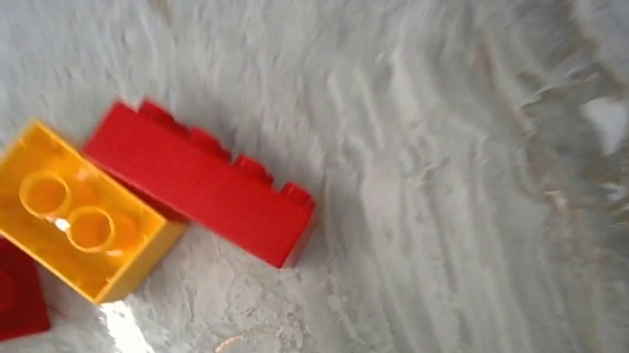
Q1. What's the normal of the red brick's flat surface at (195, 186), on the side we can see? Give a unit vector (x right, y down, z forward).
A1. [-0.07, -0.18, -0.98]

